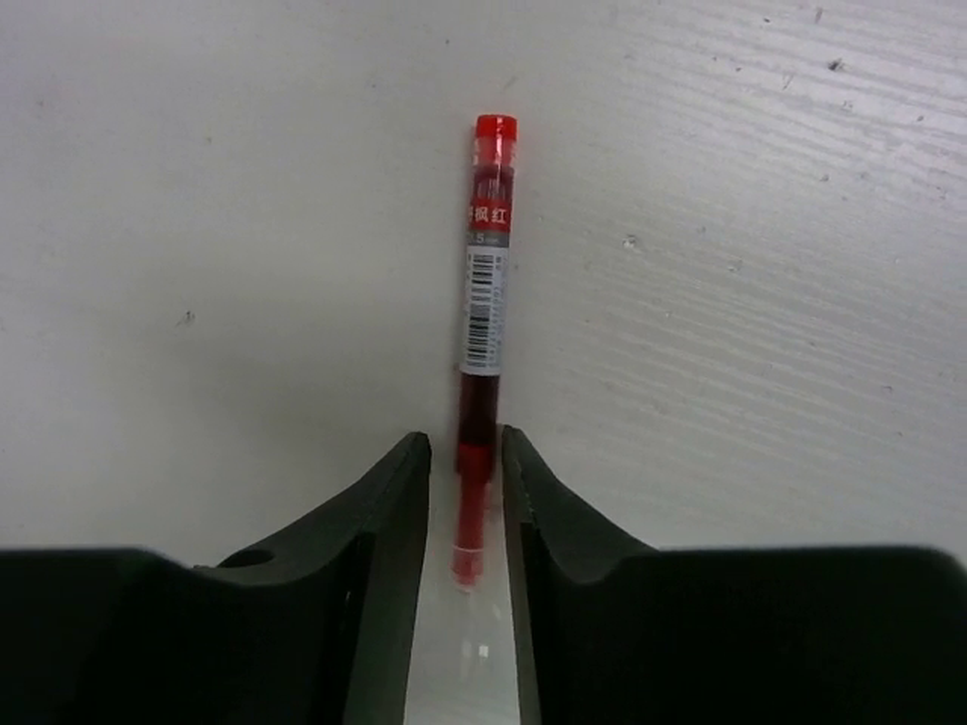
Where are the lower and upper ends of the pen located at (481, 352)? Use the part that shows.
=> (468, 587) and (495, 115)
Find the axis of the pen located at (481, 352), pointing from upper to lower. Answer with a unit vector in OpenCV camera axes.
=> [-0.06, 0.99, 0.13]
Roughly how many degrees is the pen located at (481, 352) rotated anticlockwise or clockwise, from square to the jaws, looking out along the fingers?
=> 5° clockwise
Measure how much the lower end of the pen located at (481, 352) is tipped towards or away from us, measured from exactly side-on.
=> 8° away from us
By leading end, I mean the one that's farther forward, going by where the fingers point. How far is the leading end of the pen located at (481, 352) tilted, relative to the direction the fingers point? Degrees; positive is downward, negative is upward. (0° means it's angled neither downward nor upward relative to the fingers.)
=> -48
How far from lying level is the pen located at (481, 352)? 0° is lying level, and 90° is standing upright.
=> 3°
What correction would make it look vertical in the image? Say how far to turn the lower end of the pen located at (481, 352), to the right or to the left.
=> turn it 3° to the right
